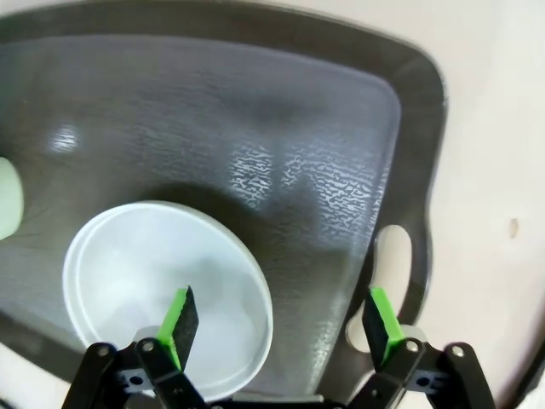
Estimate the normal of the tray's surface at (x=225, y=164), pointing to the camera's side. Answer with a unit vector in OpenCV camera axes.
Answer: [-0.04, 0.15, -0.99]
